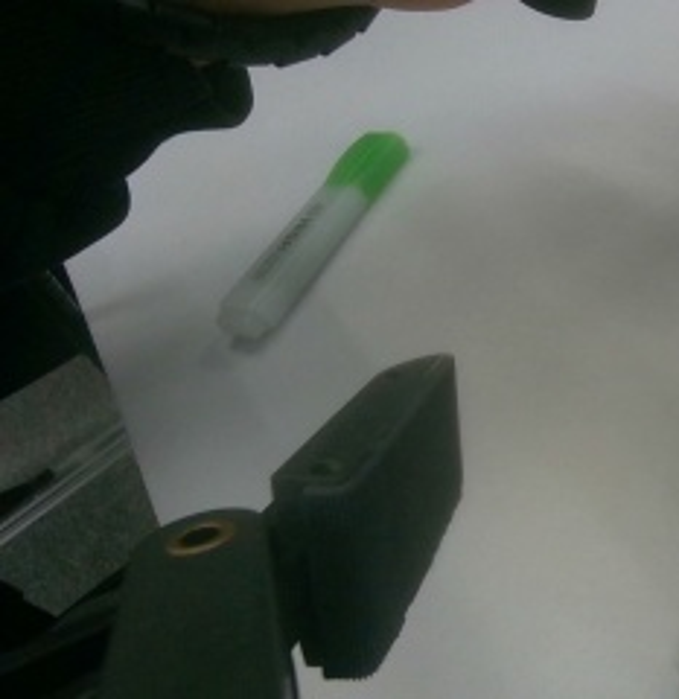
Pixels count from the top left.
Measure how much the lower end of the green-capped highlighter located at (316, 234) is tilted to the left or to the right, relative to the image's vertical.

37 degrees left

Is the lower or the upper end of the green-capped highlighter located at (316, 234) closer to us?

lower

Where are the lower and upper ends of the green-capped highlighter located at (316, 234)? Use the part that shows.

(235, 342) and (394, 131)

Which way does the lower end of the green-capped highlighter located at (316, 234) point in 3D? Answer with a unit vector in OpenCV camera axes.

(-0.48, 0.80, -0.35)

